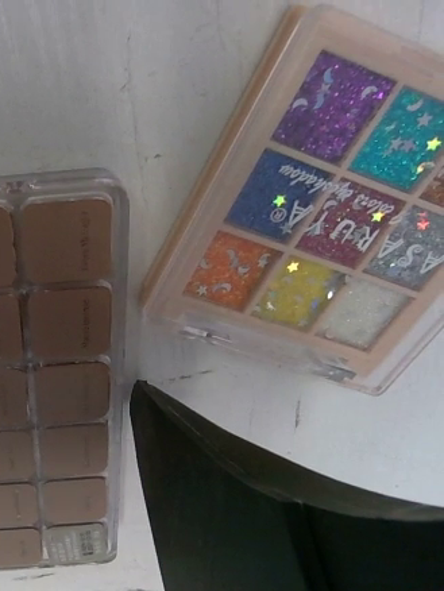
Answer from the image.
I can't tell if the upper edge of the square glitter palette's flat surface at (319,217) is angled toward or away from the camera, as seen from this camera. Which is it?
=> toward
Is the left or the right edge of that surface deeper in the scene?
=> right
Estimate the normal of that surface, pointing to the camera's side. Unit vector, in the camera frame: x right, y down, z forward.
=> x=0.34, y=0.49, z=-0.80
